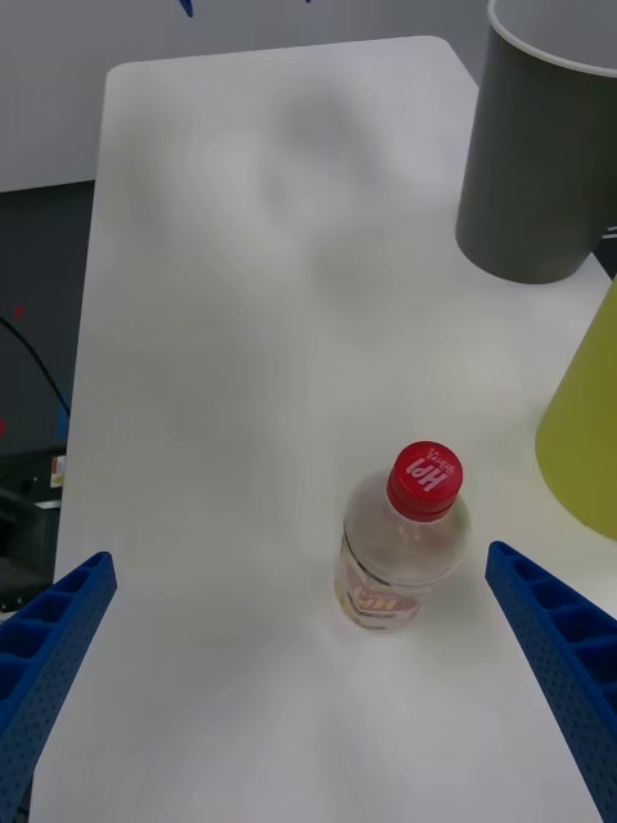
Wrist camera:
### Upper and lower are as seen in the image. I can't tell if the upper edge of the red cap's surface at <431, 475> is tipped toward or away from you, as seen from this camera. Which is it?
away

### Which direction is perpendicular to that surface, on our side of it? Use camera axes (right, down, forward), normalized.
[0.01, -0.51, -0.86]

